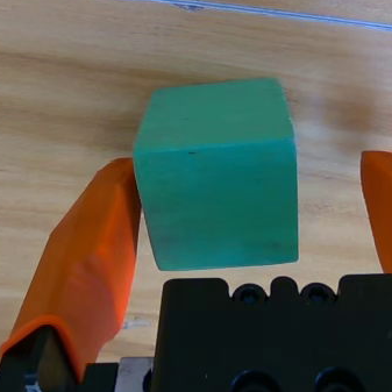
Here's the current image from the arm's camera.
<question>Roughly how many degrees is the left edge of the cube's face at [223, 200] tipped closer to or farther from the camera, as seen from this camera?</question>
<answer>0°</answer>
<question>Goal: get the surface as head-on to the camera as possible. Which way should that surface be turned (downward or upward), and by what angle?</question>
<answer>Turn it up by 34°</answer>
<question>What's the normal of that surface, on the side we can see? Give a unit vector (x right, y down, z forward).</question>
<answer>(-0.05, 0.55, -0.83)</answer>
